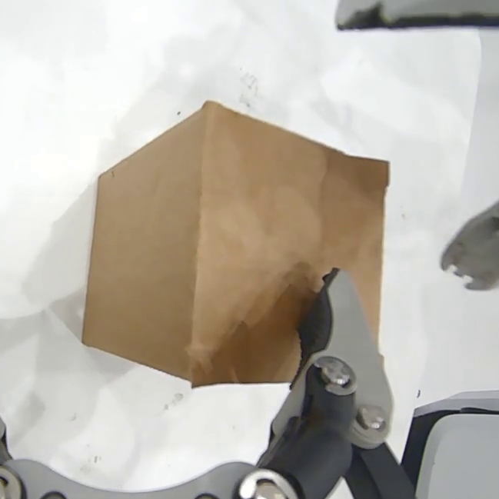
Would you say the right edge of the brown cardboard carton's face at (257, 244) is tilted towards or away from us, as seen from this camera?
Away.
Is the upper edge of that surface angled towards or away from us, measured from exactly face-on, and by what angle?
7° away.
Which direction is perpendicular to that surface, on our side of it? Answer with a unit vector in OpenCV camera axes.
[0.68, -0.08, -0.73]
